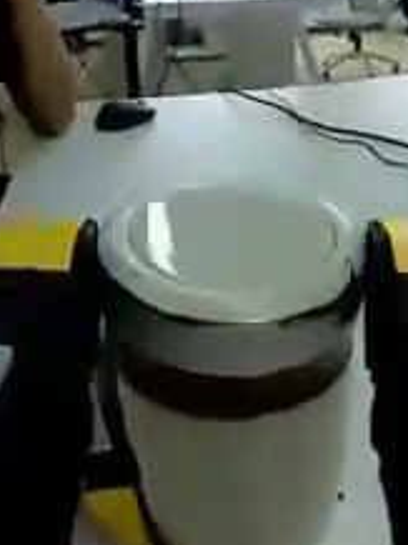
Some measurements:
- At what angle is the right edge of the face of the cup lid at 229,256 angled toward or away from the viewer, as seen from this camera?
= 2° away
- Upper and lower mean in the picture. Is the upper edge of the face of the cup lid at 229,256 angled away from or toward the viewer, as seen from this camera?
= away
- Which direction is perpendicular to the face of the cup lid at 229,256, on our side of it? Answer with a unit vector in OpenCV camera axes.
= (0.00, -0.77, -0.64)
